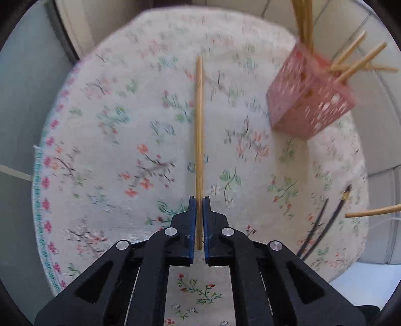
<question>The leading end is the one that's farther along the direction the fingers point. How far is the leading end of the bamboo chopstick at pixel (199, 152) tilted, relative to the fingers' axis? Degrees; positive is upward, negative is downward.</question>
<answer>56</answer>
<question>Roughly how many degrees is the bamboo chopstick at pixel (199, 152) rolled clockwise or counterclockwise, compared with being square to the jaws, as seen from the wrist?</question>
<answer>0°</answer>
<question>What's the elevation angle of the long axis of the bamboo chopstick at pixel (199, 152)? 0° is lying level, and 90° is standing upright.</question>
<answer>4°</answer>
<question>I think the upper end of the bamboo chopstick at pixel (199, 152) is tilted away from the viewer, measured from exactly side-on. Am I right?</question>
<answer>yes</answer>
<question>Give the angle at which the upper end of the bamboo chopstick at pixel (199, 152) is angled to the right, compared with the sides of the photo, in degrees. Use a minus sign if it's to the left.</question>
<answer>0</answer>
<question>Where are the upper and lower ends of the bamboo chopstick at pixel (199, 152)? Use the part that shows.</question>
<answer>(199, 55) and (199, 249)</answer>
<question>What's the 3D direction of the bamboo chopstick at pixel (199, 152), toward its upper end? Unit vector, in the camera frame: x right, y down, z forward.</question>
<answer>(0.00, -0.95, 0.32)</answer>
